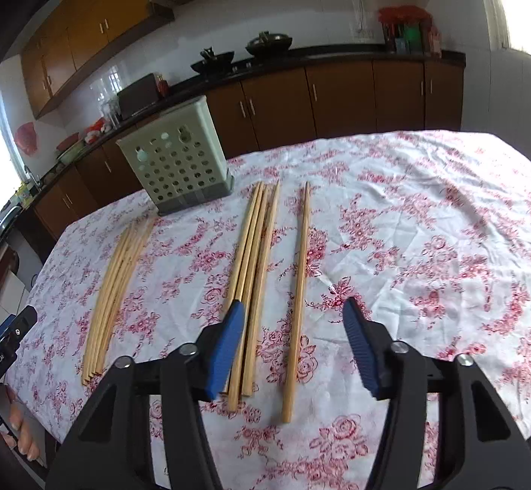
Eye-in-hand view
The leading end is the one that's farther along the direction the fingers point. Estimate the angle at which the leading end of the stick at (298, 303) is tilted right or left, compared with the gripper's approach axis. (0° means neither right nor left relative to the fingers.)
6° right

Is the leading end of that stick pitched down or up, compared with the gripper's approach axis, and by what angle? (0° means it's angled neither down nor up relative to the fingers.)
33° up

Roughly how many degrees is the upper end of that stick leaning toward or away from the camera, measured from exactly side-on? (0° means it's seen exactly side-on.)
38° away

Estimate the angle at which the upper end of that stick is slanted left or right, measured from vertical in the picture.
5° right

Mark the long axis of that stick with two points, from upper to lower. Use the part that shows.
(308, 182) and (286, 422)

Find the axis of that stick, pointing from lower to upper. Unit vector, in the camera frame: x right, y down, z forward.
x=0.17, y=-0.74, z=0.65

